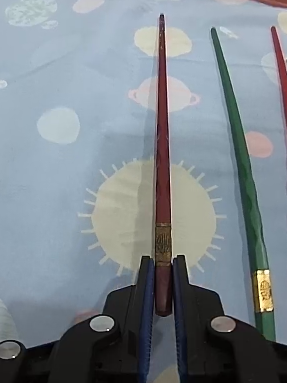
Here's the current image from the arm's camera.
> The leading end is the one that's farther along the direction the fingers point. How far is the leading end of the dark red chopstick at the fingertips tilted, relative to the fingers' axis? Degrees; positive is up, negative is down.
44
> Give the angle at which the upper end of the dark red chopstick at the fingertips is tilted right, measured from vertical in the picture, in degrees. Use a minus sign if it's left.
0
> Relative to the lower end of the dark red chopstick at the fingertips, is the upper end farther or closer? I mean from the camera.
Farther
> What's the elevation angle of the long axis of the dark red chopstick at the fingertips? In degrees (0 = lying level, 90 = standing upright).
2 deg
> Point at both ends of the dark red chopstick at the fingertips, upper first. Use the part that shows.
<161, 14> and <162, 316>
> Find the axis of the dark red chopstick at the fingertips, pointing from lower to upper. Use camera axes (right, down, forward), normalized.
(0.03, -0.87, 0.49)
